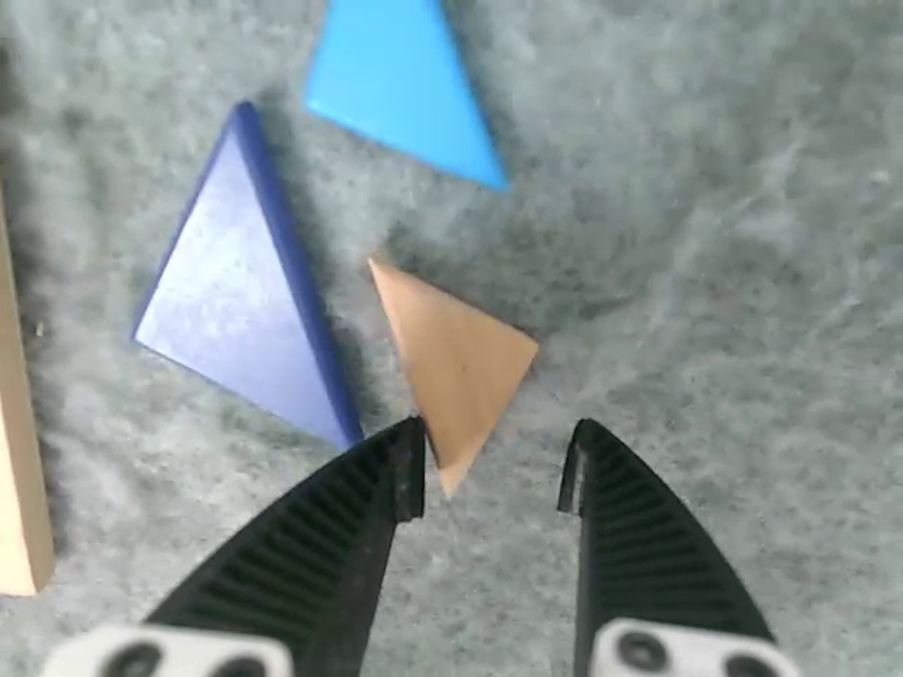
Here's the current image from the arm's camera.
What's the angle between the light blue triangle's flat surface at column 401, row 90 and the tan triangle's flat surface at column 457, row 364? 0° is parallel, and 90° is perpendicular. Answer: 3 deg.
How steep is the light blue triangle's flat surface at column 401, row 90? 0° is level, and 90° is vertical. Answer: 2 deg.
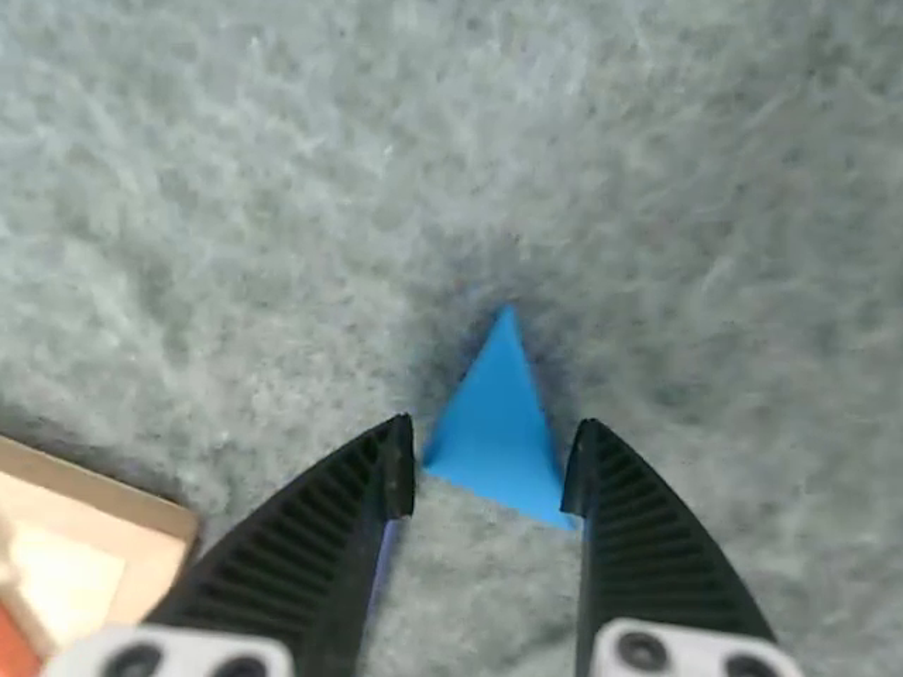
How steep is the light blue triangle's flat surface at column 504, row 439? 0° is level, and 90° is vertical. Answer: 3 deg.
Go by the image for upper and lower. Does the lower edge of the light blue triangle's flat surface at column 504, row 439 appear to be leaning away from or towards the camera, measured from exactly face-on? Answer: Away.
